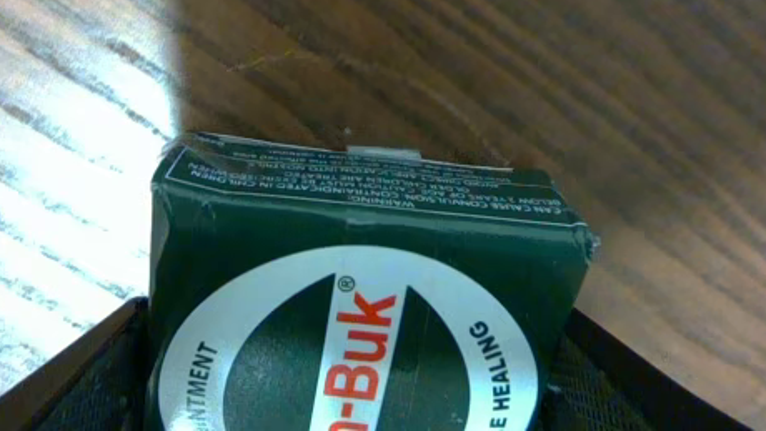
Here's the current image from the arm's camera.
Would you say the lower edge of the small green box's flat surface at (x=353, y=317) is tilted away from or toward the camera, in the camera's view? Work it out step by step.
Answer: Normal (right, down, forward): [0.10, 0.43, -0.90]
Result: Away
